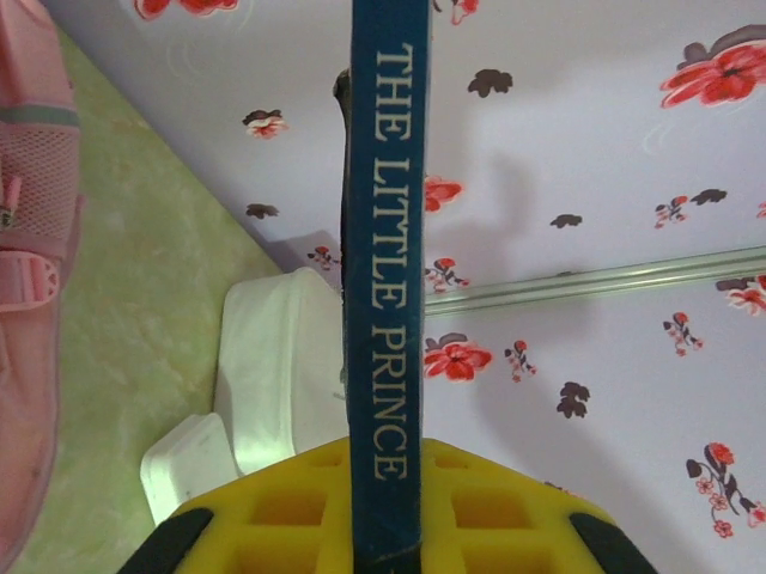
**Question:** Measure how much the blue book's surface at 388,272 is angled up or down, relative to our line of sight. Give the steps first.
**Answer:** Normal (right, down, forward): (0.02, 0.09, -1.00)
Result: Down by 3 degrees

